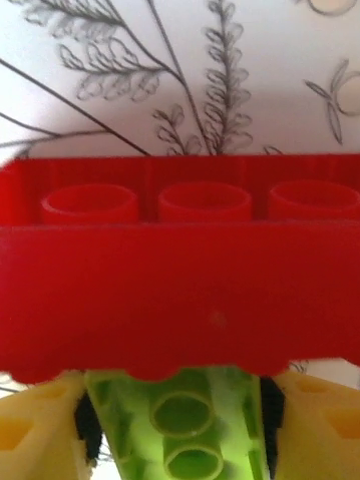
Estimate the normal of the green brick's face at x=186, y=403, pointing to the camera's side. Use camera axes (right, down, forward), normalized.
[0.02, 0.44, -0.90]
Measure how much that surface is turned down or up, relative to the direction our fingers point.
1° down
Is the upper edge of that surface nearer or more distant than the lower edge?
nearer
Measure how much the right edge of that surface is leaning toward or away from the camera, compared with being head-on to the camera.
3° away
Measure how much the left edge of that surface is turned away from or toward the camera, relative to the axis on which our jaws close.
0°
